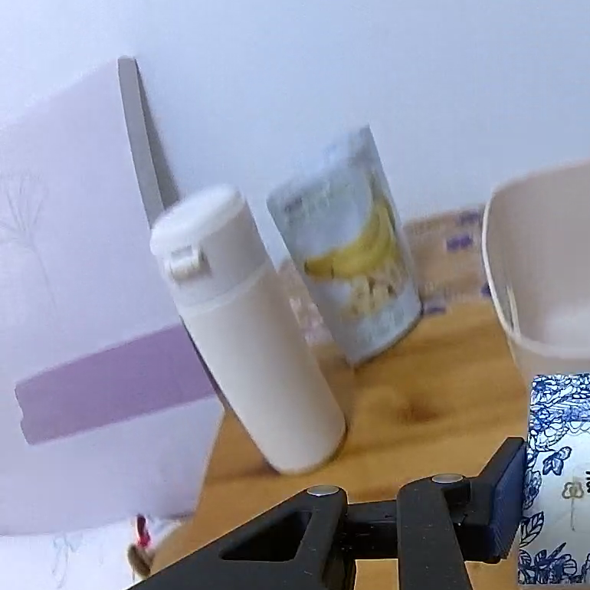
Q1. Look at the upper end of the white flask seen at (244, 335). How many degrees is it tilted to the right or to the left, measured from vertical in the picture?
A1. 27 deg left.

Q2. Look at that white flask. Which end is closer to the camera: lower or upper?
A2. Upper.

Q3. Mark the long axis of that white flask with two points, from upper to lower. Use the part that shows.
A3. (183, 199) and (318, 465)

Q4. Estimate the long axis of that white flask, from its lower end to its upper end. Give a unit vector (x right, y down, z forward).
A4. (-0.37, -0.82, -0.44)

